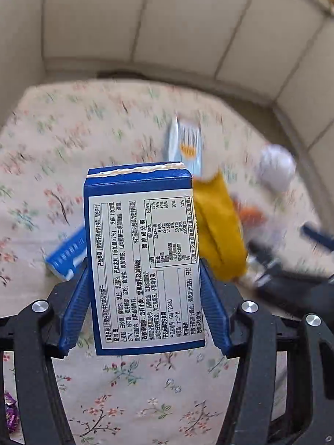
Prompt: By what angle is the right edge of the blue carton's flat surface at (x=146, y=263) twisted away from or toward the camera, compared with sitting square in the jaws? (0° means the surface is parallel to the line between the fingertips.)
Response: 0 degrees

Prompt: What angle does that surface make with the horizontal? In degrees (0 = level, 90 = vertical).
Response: 22 degrees

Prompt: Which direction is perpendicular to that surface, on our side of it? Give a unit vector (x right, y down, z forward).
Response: [0.10, -0.11, -0.99]

